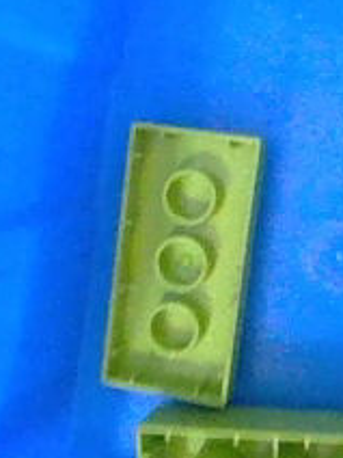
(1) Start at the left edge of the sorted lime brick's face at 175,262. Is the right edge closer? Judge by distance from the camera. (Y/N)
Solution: Y
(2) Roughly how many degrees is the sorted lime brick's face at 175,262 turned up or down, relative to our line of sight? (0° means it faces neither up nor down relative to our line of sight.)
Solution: 4° down.
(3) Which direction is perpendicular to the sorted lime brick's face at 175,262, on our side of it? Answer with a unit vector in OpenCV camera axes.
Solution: (-0.23, 0.04, -0.97)
